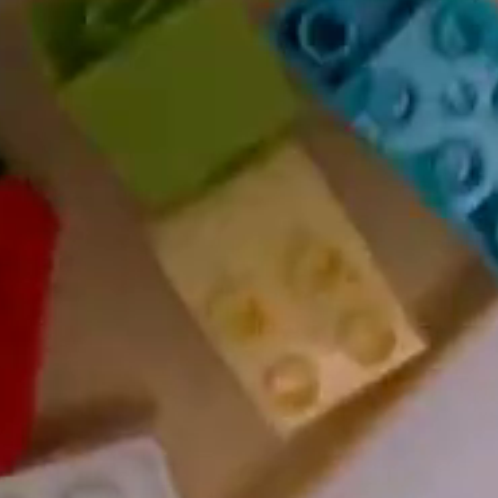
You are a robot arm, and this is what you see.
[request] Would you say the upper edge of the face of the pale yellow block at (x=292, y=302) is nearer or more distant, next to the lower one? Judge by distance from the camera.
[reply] nearer
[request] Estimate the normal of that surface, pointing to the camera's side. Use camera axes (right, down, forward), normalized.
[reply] (-0.03, 0.21, -0.98)
